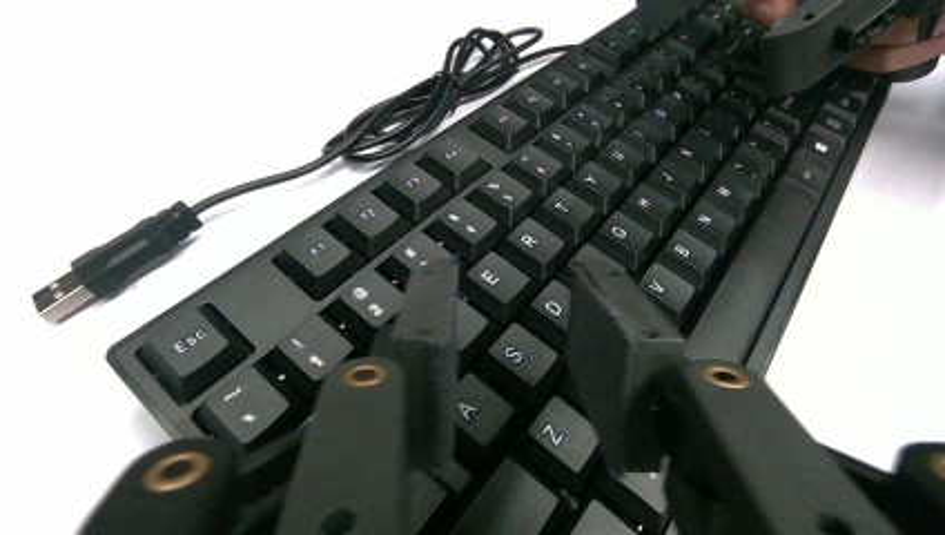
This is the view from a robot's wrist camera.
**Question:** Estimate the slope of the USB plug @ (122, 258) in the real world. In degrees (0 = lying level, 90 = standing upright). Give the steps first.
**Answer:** Ends: left (41, 312); right (191, 211)
Axis, right to left (right, down, forward): (-0.63, 0.64, -0.44)
Up: (0.12, -0.61, -0.78)
Result: 7°

